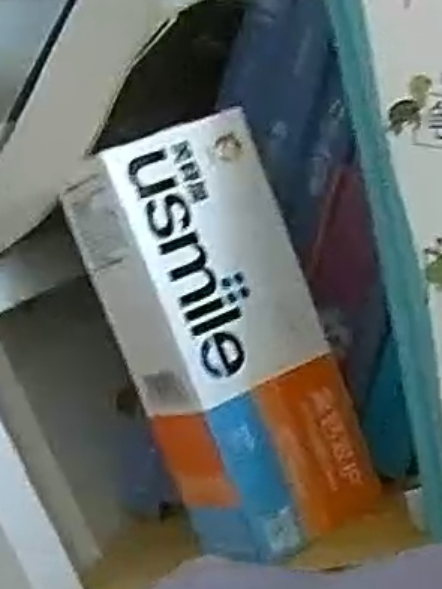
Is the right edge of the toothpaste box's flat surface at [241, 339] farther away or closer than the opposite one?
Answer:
Farther away.
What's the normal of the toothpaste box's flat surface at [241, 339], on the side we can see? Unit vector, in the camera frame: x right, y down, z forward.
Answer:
x=0.46, y=-0.12, z=-0.88
